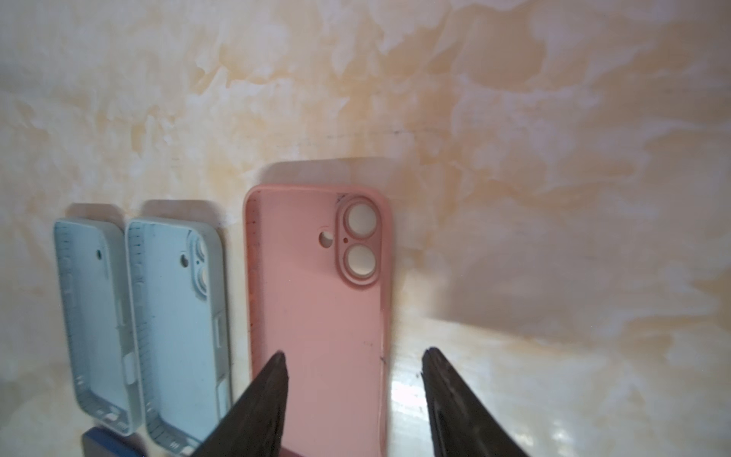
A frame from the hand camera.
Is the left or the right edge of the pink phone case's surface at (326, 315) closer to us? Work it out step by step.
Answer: Normal (right, down, forward): x=-0.31, y=0.16, z=-0.94
Result: Right.
